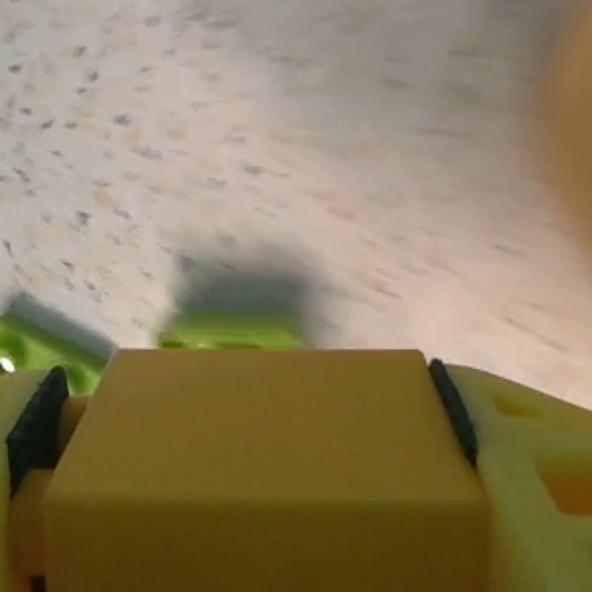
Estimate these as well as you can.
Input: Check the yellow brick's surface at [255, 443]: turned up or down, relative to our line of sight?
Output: up
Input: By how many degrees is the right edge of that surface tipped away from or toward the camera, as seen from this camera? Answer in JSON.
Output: {"direction": "away", "degrees": 3}
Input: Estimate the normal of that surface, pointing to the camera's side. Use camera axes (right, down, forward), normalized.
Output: (0.04, -0.91, -0.41)
